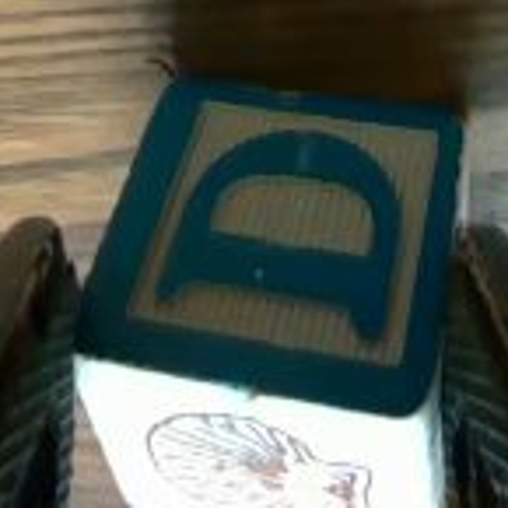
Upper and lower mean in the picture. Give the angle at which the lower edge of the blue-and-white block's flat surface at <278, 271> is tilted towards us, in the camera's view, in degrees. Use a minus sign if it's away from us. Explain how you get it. Normal (right, down, forward): [-0.15, -0.50, -0.85]
Result: 30
